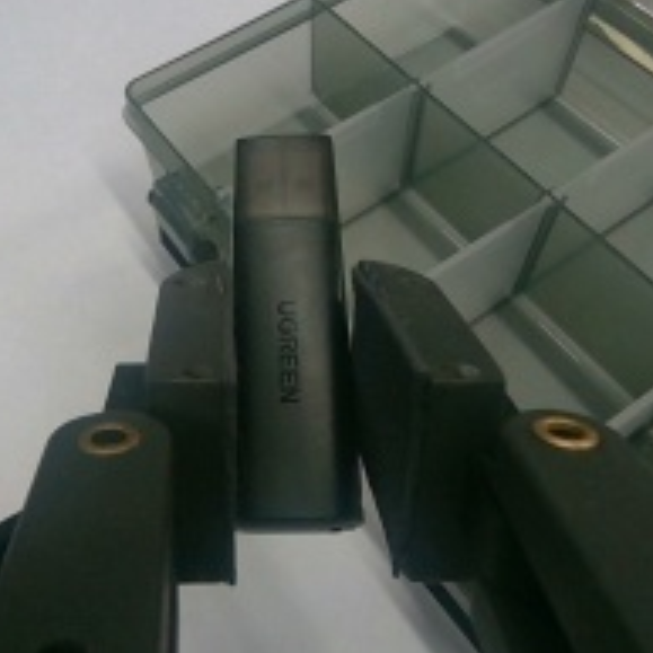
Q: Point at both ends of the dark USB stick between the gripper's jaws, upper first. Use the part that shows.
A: x=286, y=138 and x=296, y=529
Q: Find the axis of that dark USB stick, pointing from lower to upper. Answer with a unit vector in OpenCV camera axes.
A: x=-0.05, y=-0.89, z=0.46
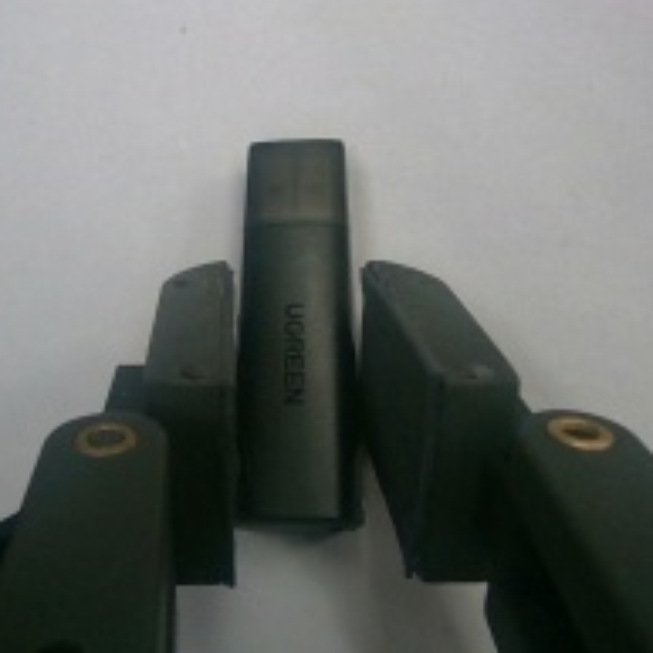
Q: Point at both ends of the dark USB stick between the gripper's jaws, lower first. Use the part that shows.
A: x=299, y=529 and x=292, y=141
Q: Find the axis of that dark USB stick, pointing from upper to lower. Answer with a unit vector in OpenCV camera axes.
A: x=0.03, y=0.93, z=-0.35
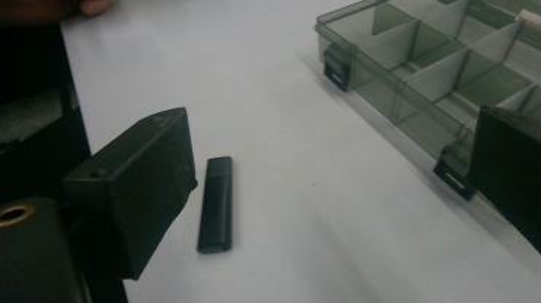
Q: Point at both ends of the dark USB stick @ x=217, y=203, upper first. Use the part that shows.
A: x=219, y=156 and x=216, y=252
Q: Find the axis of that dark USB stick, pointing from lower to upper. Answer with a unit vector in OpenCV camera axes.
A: x=-0.08, y=-0.77, z=0.63
